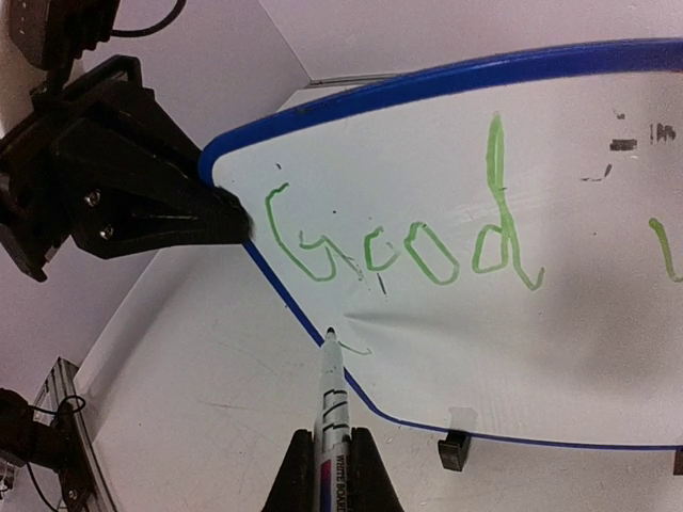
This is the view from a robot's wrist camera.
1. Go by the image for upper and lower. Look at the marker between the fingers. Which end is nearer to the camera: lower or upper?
Lower.
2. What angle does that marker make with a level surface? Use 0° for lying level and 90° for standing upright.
30 deg.
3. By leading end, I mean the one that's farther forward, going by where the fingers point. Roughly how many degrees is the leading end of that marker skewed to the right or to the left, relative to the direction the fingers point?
0 deg.
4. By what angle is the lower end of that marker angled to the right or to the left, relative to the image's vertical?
1 deg left.
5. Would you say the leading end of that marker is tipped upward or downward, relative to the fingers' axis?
Down.
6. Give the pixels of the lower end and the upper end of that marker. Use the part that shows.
(x=332, y=511) and (x=334, y=328)
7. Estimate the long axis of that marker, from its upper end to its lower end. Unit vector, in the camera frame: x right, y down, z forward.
[0.02, 0.31, -0.95]
